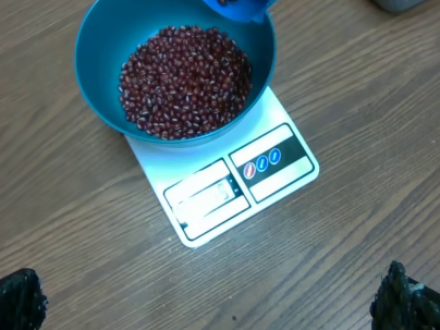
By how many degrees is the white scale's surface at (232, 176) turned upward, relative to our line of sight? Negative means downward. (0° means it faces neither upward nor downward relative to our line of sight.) 9
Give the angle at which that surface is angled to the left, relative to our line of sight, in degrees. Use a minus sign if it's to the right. -2
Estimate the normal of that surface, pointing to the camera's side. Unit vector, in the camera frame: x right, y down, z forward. [0.00, -0.18, -0.98]
